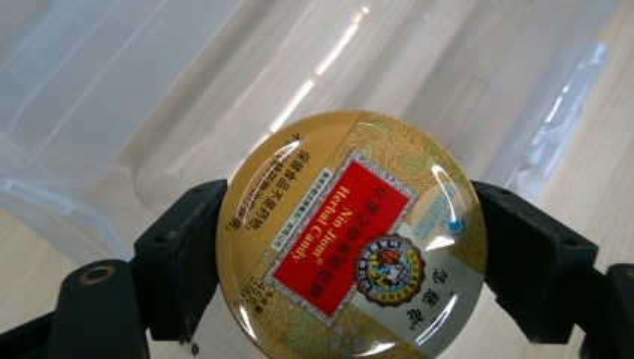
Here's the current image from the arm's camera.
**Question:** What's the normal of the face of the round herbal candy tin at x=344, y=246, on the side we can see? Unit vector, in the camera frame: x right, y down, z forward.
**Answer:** [0.00, -0.10, -1.00]

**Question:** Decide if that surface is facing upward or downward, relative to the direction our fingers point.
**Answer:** upward

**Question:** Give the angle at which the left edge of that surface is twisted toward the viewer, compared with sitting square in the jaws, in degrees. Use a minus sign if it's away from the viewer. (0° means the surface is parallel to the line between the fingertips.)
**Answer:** 0

